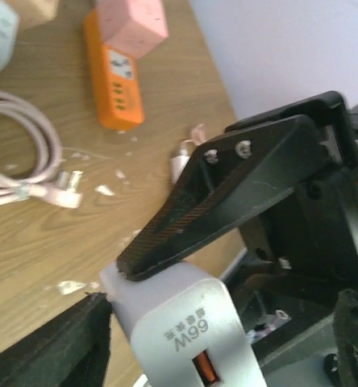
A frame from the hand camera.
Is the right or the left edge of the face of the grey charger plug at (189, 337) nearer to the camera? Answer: left
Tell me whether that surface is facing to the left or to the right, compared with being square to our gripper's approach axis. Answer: right
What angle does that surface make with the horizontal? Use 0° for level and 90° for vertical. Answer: 32°
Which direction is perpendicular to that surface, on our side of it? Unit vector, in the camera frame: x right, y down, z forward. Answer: x=0.37, y=0.05, z=-0.93
